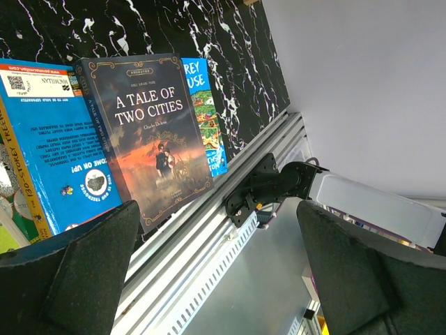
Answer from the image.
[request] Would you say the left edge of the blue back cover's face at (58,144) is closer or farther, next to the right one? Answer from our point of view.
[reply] Closer.
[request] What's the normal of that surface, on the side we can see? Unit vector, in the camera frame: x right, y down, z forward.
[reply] x=0.90, y=-0.16, z=-0.41
